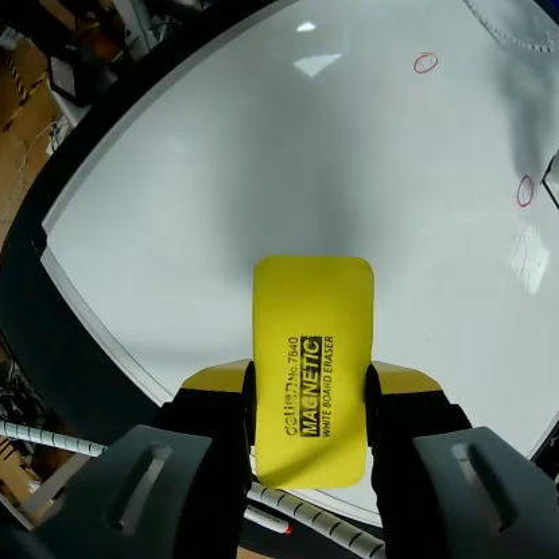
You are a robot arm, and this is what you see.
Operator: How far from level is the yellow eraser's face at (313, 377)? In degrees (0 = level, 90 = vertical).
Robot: 8 deg
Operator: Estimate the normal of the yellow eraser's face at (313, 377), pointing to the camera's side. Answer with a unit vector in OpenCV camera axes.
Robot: x=-0.08, y=-0.08, z=-0.99
